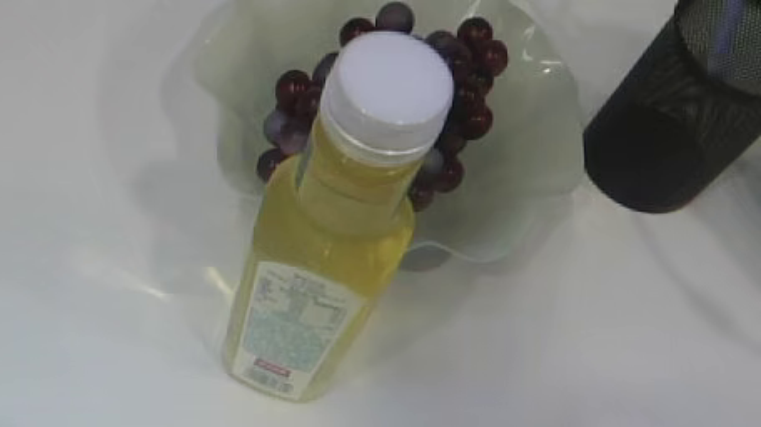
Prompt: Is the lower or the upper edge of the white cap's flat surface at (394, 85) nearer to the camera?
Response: The lower edge.

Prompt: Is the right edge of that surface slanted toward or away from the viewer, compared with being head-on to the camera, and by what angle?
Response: Away from the viewer by 18°.

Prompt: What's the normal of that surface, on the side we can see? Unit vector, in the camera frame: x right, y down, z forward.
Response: x=0.25, y=-0.44, z=-0.86

